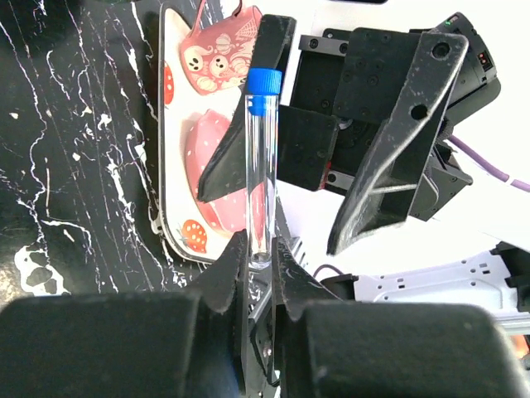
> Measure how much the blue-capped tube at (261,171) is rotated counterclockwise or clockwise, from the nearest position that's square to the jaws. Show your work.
Ends: upper (262,68); lower (260,269)
Axis, lower to upper (right, down, forward): [0.01, -0.94, -0.35]
Fingers: [0.01, -0.76, 0.66]
Result: 0°
